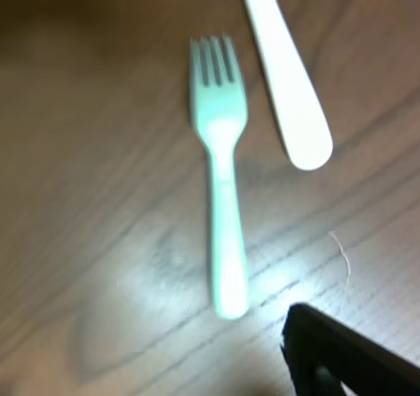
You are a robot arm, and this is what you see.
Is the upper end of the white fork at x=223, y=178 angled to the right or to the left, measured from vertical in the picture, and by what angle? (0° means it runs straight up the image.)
Left by 4 degrees
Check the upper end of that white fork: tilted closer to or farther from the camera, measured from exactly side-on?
Closer
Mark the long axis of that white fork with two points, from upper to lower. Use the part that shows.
x=212, y=36 and x=232, y=318
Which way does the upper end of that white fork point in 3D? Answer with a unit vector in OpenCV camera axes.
[-0.08, -0.94, -0.34]
